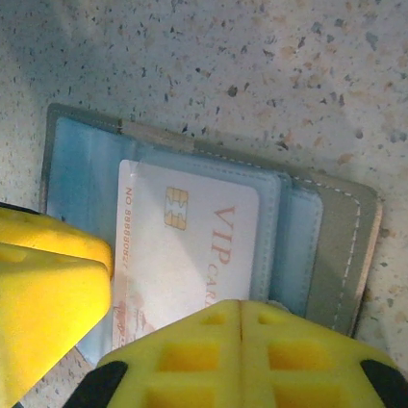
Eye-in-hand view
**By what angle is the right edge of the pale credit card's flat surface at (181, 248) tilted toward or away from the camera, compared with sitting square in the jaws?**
toward by 36 degrees

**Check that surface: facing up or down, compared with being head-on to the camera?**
down

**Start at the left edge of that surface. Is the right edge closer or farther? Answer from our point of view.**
closer

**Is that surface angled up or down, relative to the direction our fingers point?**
up

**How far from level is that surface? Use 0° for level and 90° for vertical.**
5 degrees

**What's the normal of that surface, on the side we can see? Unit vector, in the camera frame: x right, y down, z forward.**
(-0.67, 0.11, -0.74)

